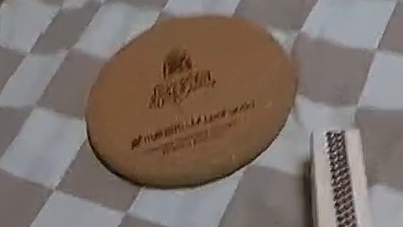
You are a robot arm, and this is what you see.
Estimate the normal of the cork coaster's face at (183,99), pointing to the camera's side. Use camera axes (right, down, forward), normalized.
[-0.22, -0.60, -0.77]

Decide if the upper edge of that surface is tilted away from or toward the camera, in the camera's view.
away from the camera

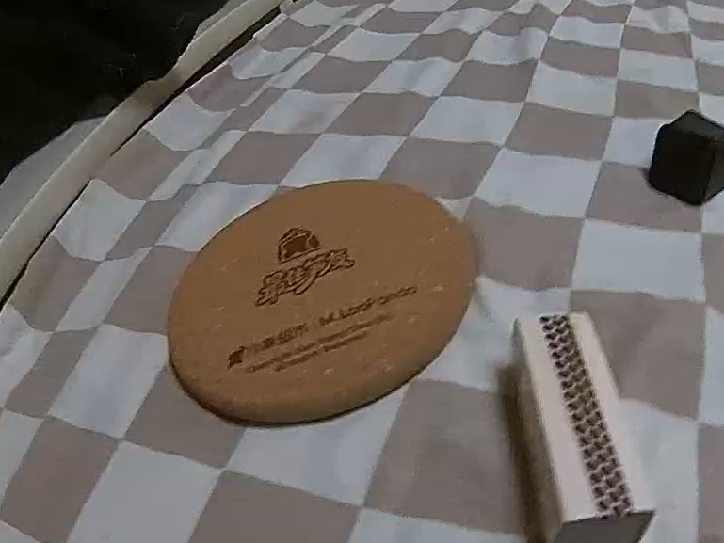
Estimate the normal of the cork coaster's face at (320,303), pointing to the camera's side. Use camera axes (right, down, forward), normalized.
[-0.20, -0.71, -0.68]

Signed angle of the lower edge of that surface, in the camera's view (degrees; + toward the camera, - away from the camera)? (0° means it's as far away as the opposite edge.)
44

